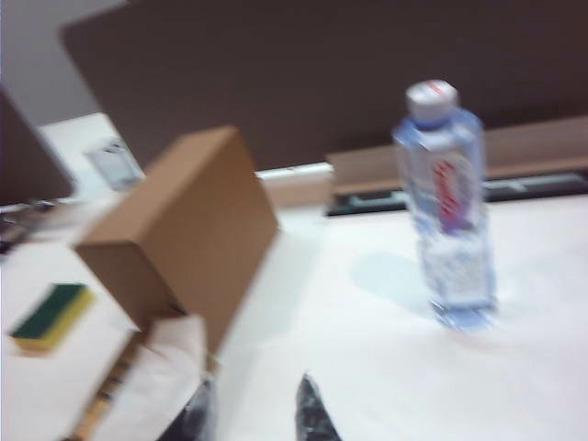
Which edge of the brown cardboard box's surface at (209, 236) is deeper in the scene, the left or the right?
The right edge.
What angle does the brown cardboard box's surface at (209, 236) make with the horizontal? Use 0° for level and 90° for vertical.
88°.
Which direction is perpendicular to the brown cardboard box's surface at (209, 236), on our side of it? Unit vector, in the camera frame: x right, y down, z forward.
(0.90, -0.08, -0.44)
